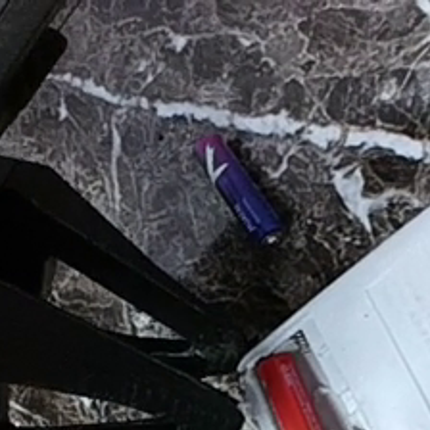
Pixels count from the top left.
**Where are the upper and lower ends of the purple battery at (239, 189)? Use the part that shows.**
(202, 137) and (275, 241)

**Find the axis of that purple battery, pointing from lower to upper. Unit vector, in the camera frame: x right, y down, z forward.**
x=-0.45, y=-0.69, z=0.56

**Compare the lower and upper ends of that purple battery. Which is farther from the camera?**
upper

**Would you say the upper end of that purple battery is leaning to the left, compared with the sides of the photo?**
yes

